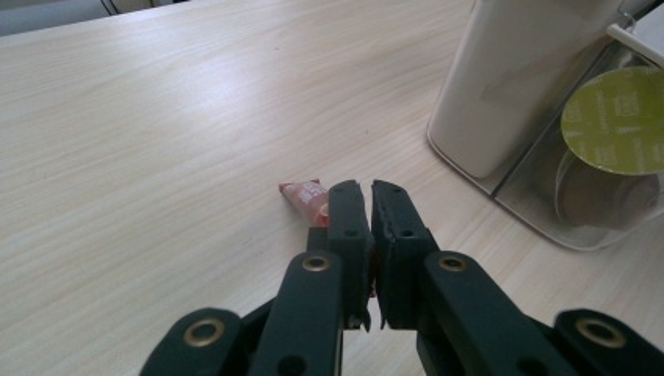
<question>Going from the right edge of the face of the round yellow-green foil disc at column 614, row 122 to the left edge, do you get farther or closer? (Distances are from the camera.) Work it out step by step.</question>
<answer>Normal (right, down, forward): [-0.68, 0.52, -0.51]
Result: Farther.</answer>
